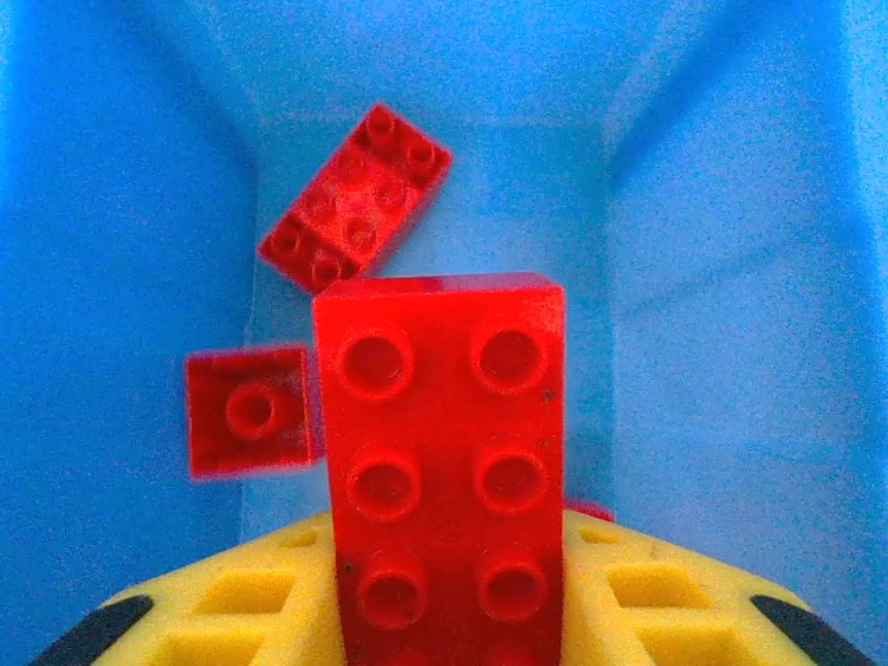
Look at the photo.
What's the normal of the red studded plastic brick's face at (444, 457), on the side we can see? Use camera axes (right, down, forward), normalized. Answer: [0.00, 0.19, -0.98]
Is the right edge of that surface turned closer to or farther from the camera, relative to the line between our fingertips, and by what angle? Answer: 0°.
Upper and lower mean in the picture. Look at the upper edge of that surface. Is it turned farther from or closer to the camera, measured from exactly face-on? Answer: Closer.
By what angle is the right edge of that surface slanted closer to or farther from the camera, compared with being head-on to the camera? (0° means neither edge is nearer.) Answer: 0°.
